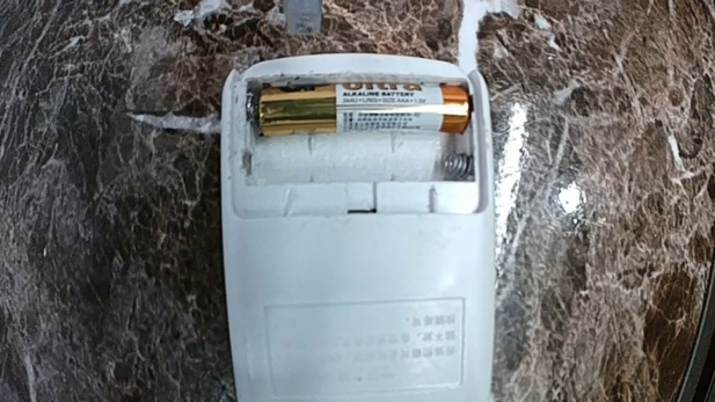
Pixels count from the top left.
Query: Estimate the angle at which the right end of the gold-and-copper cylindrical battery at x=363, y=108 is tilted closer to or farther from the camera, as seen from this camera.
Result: farther by 2 deg
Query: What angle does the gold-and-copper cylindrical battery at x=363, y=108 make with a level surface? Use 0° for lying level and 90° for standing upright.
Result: 0 deg
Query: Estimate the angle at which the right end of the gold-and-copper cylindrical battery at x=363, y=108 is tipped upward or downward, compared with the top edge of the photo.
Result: up by 1 deg
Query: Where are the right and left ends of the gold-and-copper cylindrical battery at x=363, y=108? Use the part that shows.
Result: x=471, y=109 and x=256, y=115
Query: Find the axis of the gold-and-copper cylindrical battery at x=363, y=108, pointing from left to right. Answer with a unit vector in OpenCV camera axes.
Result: x=1.00, y=-0.04, z=0.02
